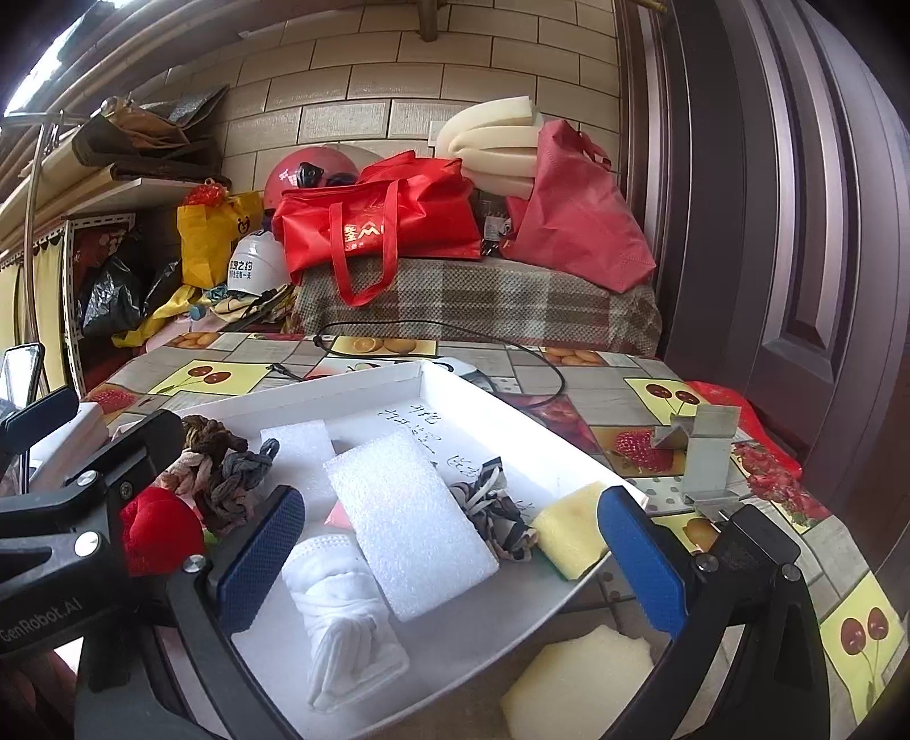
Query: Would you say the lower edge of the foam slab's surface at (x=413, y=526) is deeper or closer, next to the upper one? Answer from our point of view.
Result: closer
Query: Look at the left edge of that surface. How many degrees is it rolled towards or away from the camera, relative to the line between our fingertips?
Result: 1° towards the camera
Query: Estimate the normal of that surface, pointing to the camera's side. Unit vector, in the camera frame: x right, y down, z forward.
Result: x=0.03, y=-0.58, z=-0.81
